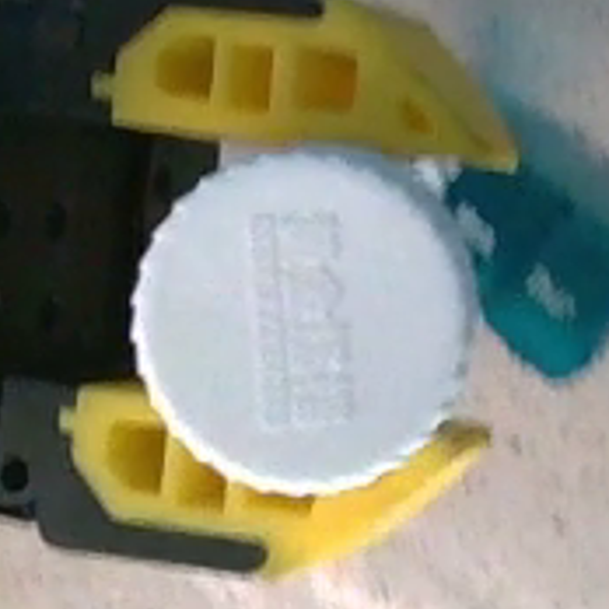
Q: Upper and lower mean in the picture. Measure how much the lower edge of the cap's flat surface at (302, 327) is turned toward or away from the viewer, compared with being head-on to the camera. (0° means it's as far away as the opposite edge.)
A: Away by 6°.
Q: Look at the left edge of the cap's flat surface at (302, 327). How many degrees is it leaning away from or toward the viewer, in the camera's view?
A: Away by 7°.
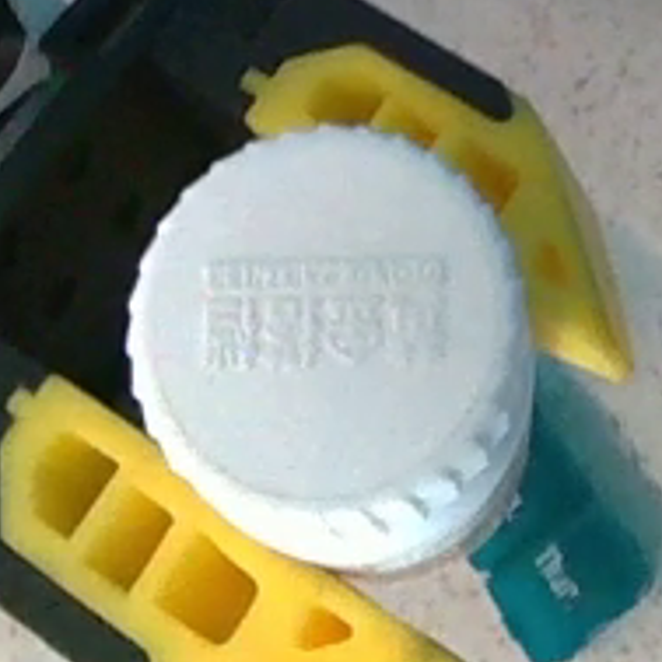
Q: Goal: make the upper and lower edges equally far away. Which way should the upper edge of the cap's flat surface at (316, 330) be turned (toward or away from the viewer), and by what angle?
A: Turn it toward the viewer by 12°.
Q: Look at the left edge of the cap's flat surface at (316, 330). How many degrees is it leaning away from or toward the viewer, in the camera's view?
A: Away by 7°.
